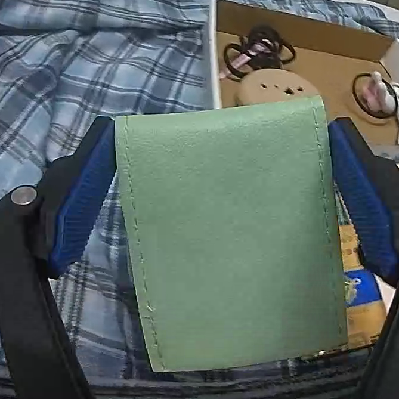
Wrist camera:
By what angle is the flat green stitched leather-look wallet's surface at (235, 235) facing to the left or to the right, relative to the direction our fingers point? left by 2 degrees
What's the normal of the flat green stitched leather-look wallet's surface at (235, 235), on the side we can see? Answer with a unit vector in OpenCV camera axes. [-0.08, 0.04, -1.00]
